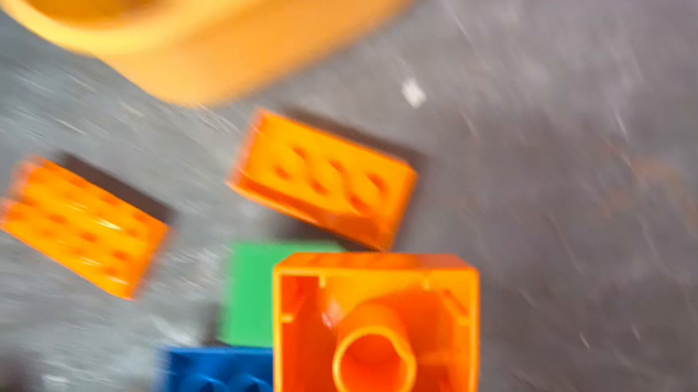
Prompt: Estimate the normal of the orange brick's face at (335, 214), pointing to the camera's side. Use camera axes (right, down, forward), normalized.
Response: x=-0.16, y=-0.24, z=-0.96

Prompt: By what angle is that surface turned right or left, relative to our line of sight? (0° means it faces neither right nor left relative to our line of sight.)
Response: Left by 11 degrees.

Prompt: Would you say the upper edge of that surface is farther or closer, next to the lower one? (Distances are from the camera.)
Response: Farther.

